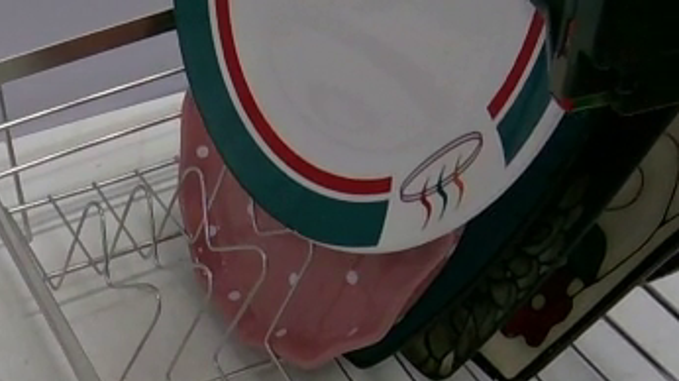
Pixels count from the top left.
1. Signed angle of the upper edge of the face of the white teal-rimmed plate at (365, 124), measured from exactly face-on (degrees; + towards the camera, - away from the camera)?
-4
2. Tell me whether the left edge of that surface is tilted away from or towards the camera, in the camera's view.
Away from the camera
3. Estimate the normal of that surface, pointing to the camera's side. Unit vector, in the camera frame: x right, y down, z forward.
x=-0.63, y=0.00, z=-0.77
